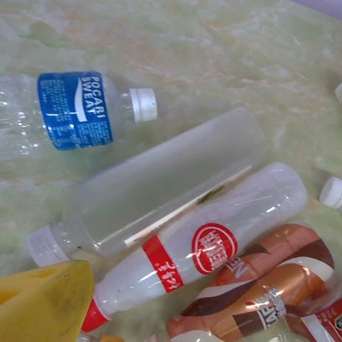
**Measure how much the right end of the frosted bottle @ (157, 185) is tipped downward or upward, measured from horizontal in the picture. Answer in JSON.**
{"direction": "up", "degrees": 32}

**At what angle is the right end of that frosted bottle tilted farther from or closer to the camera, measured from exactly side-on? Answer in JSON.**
{"direction": "farther", "degrees": 16}

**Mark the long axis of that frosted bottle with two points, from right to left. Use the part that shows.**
(258, 123) and (35, 260)

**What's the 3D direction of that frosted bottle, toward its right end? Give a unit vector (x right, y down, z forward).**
[0.82, -0.50, 0.29]

